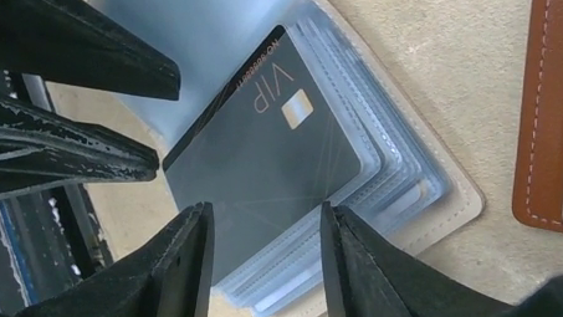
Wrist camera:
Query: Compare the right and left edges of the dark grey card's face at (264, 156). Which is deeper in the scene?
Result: Left.
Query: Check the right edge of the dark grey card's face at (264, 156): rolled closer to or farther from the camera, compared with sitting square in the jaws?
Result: Closer.
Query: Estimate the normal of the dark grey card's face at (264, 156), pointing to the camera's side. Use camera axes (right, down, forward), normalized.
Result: x=-0.68, y=0.13, z=-0.73
